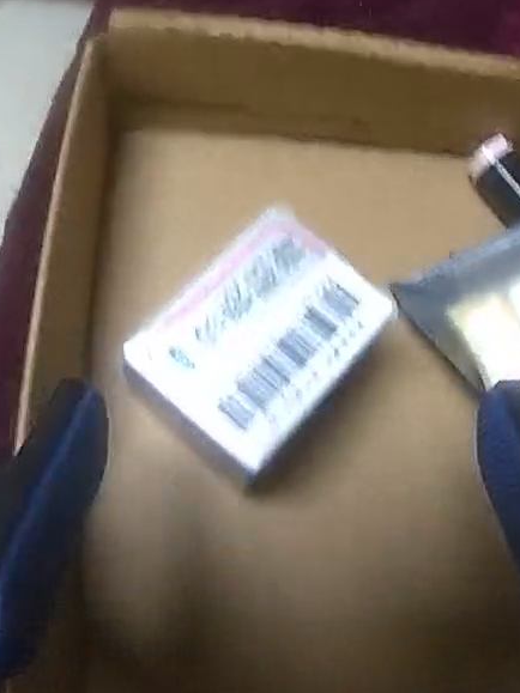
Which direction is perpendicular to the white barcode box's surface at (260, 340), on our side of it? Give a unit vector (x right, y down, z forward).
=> [0.11, -0.30, -0.95]
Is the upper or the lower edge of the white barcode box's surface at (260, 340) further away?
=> upper
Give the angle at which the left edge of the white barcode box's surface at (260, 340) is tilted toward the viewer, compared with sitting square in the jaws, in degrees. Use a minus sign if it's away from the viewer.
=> 8
